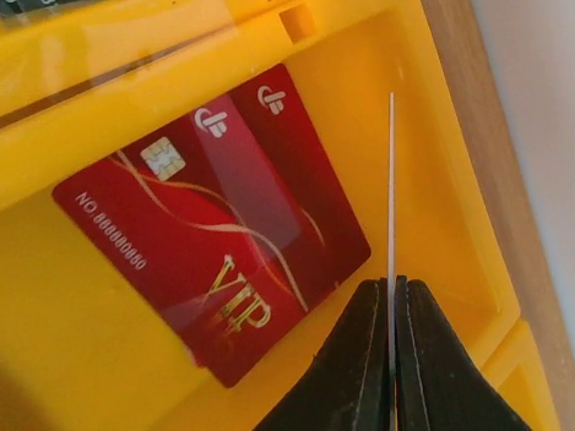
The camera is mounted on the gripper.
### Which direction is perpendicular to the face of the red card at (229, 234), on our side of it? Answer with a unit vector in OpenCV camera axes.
(0.46, 0.24, -0.86)

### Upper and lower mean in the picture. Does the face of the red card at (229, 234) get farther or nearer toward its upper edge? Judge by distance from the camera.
nearer

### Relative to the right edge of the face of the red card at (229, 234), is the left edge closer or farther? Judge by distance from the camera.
closer

